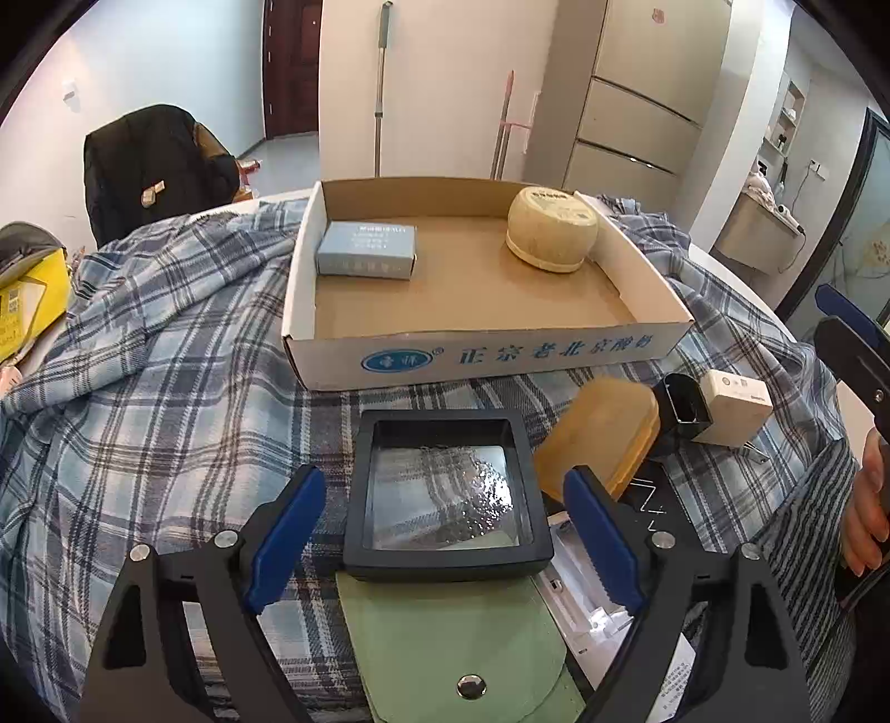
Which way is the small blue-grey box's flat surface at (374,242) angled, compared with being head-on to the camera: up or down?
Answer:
Up.
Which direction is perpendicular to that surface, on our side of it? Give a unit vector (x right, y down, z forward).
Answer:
(0.14, -0.60, -0.78)
